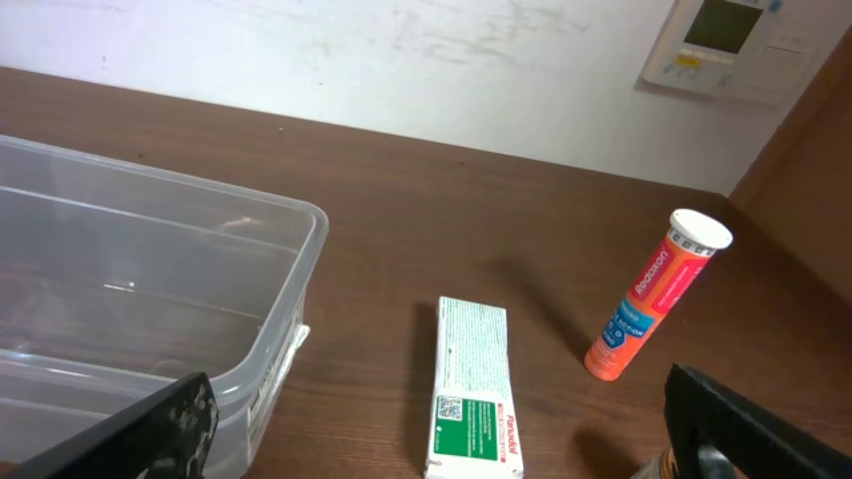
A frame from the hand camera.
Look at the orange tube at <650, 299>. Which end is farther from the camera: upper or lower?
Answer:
the lower end
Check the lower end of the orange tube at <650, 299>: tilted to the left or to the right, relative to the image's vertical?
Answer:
to the left
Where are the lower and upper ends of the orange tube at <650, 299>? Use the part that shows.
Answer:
<595, 376> and <707, 217>
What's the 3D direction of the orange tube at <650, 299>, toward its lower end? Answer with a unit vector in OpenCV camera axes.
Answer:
x=-0.15, y=0.76, z=0.63
